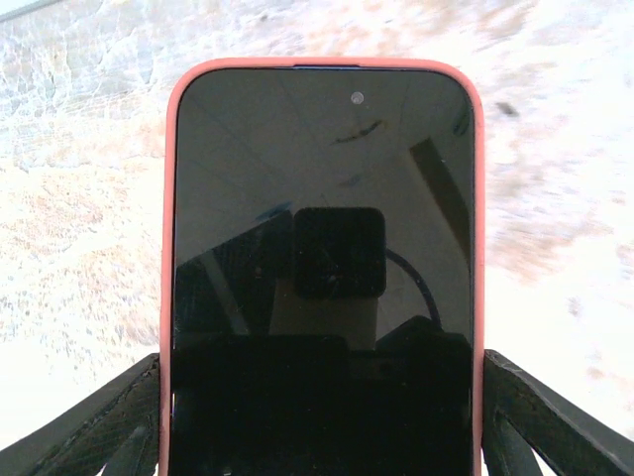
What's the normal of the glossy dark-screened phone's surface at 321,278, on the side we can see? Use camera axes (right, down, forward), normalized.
[0.02, -0.05, -1.00]
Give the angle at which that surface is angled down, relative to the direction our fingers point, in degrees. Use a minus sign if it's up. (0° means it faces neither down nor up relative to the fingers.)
-30
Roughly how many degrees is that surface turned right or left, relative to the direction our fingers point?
2° right
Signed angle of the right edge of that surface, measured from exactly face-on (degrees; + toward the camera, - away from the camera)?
-2
